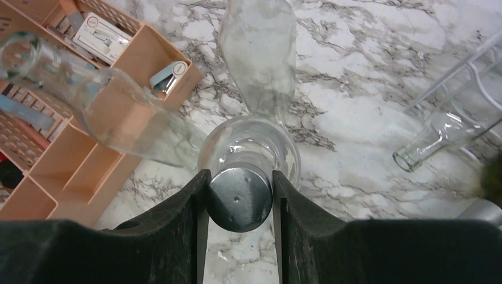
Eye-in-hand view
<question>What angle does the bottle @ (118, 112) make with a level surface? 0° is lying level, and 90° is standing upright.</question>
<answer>83°</answer>
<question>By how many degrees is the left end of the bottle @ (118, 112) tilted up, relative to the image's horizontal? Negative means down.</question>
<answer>33</answer>
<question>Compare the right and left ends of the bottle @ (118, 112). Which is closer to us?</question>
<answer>the left end</answer>
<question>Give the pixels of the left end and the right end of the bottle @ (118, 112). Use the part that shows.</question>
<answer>(5, 39) and (197, 164)</answer>
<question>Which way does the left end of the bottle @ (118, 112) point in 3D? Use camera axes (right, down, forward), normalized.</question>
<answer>(-0.20, -0.34, -0.92)</answer>
